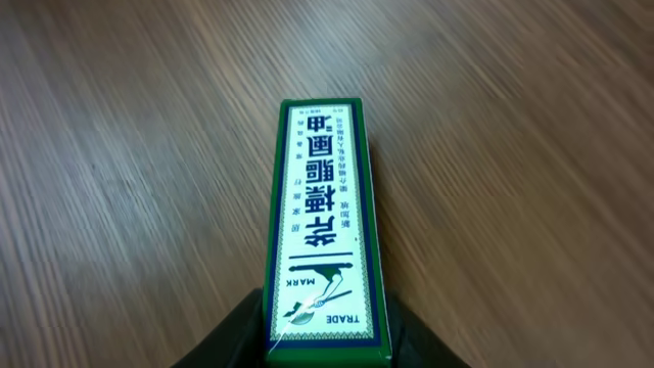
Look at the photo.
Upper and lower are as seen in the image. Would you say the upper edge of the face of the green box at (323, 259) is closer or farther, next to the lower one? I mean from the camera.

farther

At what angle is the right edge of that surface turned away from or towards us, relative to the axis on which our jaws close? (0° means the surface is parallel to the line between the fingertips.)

3° towards

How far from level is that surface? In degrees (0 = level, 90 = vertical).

31°

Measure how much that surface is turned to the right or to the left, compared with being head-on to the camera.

4° left

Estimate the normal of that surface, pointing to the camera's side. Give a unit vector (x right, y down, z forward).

(-0.05, -0.62, -0.78)

